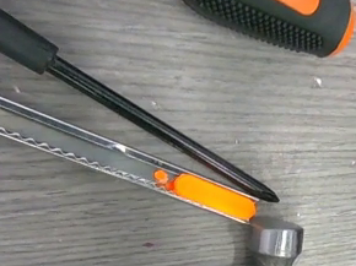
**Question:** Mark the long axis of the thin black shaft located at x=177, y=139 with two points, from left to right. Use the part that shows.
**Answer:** x=51, y=62 and x=278, y=201

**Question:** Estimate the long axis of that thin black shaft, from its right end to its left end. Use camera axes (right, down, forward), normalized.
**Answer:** x=-0.82, y=-0.51, z=-0.24

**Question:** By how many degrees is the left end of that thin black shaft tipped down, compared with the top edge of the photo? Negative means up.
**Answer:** -31

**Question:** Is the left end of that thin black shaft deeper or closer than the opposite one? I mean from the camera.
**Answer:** Closer.

